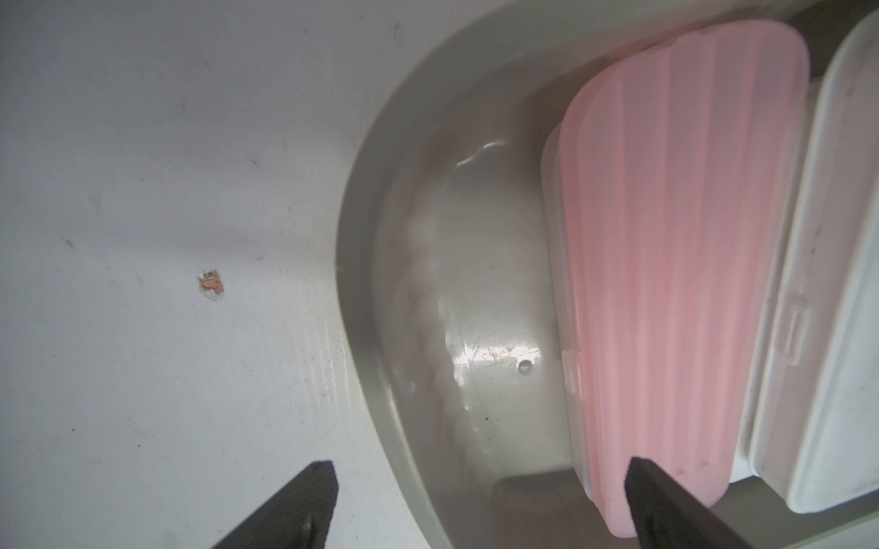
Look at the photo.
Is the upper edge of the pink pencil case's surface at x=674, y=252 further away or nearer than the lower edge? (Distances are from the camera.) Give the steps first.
Normal (right, down, forward): (0.12, 0.35, -0.93)
Result: Nearer.
